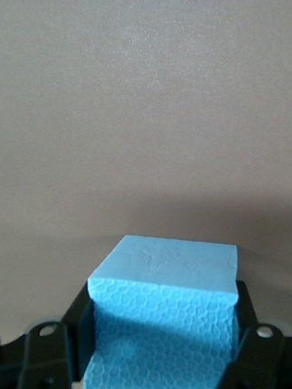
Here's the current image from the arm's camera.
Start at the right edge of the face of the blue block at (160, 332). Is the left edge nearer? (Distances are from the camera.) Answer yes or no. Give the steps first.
Normal (right, down, forward): (-0.19, 0.13, -0.97)
Result: No
